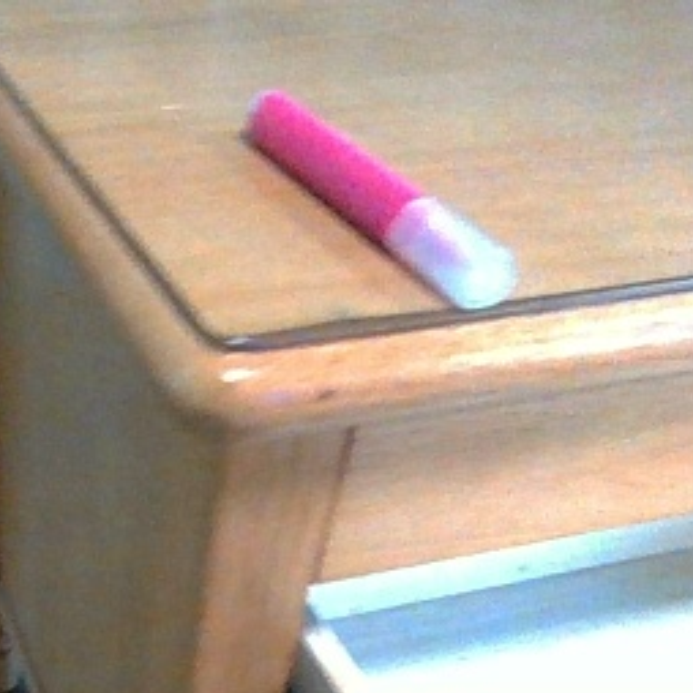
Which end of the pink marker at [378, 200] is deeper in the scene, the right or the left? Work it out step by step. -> Ends: right [507, 295]; left [250, 107]
Axis, left to right (right, down, forward): (0.50, 0.48, -0.72)
Result: The left end.
